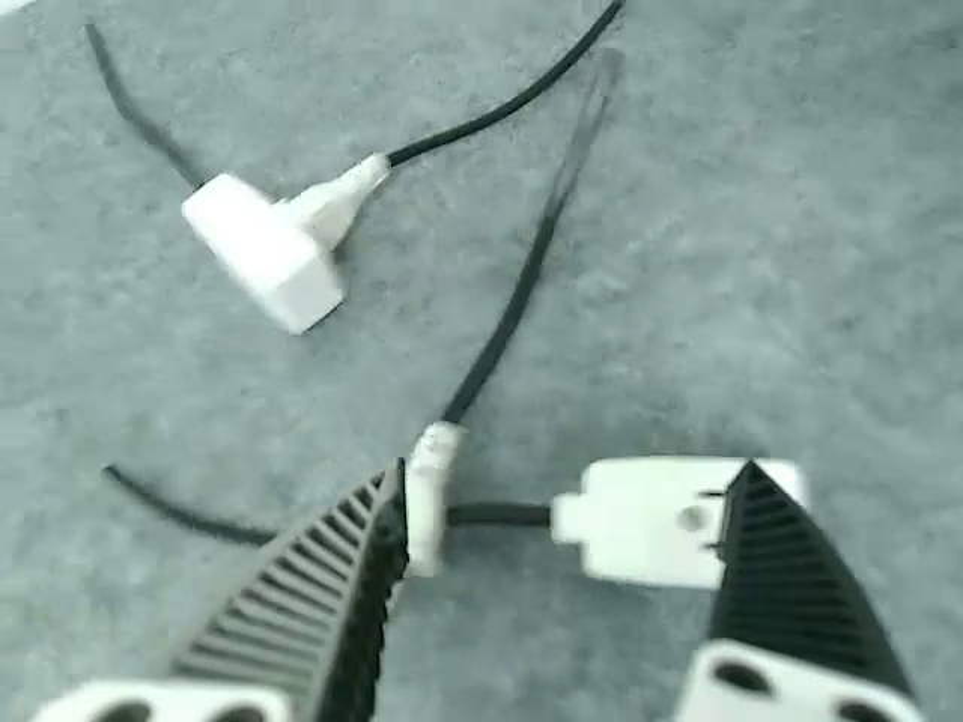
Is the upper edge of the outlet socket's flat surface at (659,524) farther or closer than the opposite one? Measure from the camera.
farther

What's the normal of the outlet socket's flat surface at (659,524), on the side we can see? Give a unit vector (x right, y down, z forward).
x=-0.09, y=-0.43, z=-0.90

